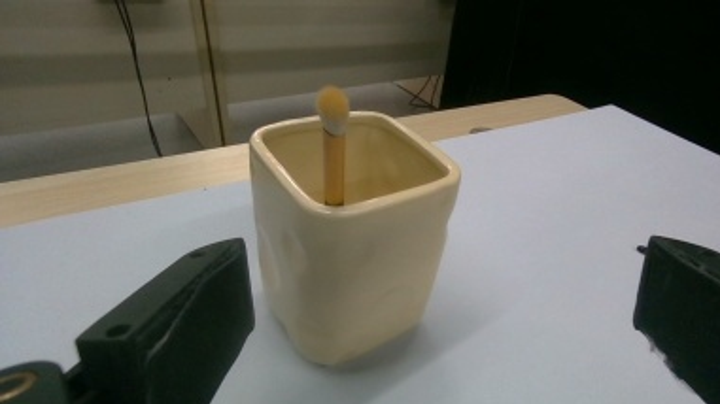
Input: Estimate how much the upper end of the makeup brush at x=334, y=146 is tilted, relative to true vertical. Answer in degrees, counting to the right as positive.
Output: -2
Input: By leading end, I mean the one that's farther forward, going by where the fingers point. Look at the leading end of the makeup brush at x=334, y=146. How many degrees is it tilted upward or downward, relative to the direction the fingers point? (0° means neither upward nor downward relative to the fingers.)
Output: 52 degrees down
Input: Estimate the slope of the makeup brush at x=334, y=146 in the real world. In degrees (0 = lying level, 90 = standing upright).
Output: 73 degrees
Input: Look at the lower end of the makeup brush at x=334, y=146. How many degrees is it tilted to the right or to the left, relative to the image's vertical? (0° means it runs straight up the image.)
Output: 0 degrees
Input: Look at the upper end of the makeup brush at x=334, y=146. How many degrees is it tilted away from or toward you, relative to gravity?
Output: 17 degrees toward
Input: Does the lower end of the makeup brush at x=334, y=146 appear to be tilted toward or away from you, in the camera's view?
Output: away
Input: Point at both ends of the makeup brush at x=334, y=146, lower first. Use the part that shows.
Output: x=334, y=204 and x=334, y=86
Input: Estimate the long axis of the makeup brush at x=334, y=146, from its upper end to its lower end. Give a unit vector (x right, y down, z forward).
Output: x=-0.05, y=0.61, z=0.79
